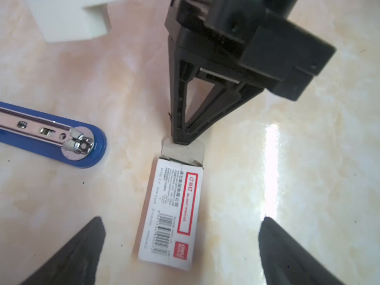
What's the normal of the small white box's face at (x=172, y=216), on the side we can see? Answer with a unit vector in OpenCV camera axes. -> x=0.01, y=-0.22, z=-0.97
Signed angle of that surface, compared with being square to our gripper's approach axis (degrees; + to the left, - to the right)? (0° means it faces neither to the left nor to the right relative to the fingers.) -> 3
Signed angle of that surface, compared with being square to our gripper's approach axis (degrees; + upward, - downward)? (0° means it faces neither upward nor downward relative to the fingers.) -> 45
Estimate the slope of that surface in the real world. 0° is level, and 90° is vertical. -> 1 degree
